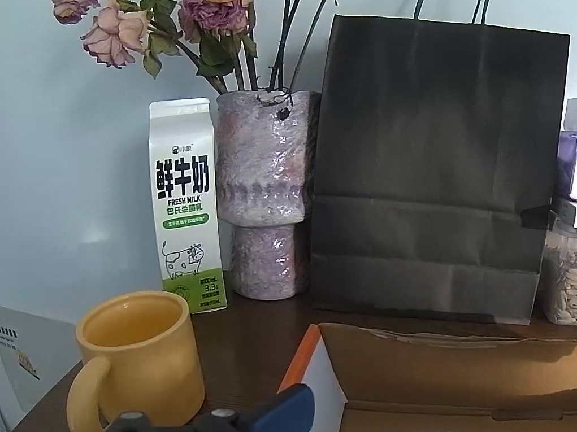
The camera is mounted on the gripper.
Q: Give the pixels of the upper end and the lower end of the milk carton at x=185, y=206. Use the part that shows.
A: x=182, y=98 and x=199, y=313
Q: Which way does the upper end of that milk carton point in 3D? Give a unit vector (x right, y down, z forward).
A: [-0.05, -0.98, -0.20]
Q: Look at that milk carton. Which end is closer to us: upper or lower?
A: upper
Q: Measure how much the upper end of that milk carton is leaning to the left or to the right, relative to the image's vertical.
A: 5° left
